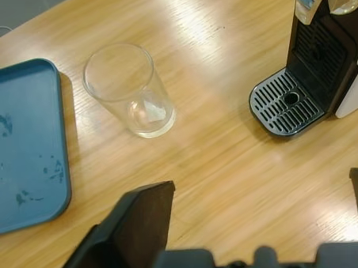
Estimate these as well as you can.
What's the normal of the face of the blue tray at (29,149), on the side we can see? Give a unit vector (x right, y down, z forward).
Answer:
[-0.27, -0.45, -0.85]
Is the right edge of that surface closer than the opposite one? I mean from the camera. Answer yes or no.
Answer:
yes
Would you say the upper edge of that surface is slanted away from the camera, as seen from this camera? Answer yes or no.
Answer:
yes
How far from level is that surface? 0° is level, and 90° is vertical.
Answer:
0°
